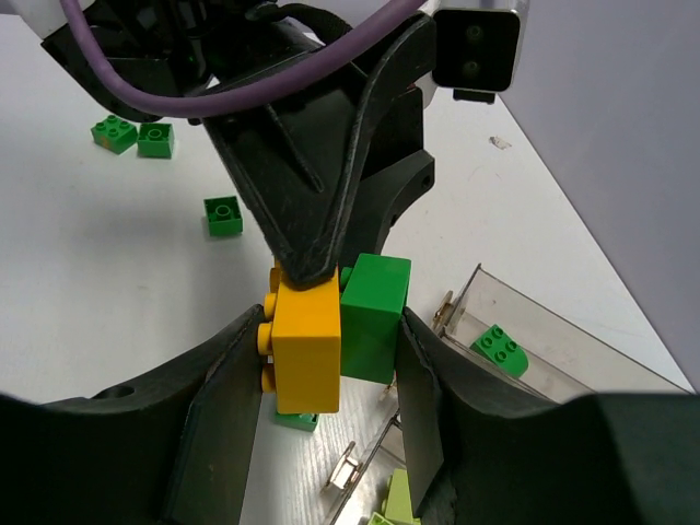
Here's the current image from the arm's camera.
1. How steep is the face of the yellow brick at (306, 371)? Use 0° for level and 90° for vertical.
69°
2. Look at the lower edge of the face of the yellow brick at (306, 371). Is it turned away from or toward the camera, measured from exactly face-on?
Away
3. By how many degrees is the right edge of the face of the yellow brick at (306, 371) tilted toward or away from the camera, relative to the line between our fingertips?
4° away
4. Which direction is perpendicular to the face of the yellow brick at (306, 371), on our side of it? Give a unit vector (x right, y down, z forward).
(0.06, 0.55, -0.84)
